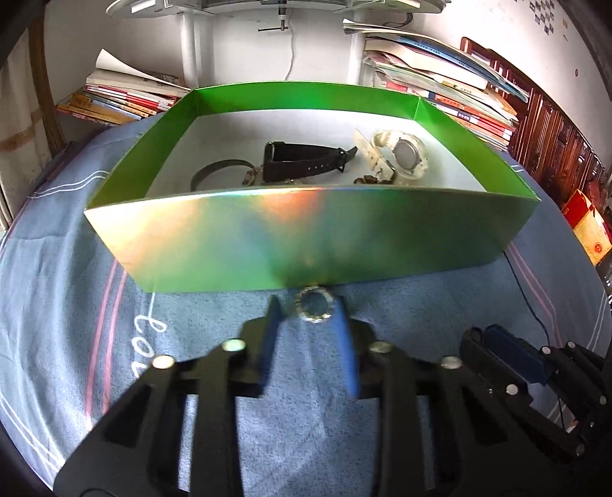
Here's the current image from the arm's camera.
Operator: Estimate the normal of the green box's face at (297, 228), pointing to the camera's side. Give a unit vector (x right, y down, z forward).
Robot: (0.12, 0.79, -0.60)
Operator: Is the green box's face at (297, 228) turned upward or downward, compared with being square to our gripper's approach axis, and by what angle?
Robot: down by 36 degrees
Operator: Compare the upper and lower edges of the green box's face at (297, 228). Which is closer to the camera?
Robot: upper
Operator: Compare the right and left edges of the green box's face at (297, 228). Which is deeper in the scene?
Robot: right
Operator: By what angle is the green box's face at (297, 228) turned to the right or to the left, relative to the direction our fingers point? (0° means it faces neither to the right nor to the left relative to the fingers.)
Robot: right by 8 degrees
